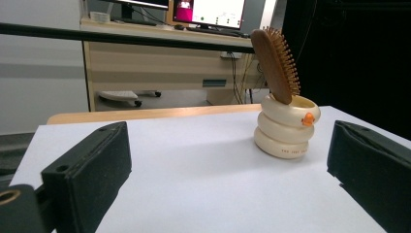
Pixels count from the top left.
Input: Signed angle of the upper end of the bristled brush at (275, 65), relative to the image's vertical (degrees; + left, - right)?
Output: 20
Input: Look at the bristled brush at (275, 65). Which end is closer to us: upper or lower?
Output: upper
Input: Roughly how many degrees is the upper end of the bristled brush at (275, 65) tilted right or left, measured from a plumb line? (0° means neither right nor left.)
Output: 32° left
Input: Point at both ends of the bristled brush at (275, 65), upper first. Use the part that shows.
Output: (261, 26) and (289, 103)
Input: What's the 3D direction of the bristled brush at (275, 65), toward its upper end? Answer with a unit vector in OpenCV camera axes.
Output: x=-0.43, y=-0.84, z=-0.32
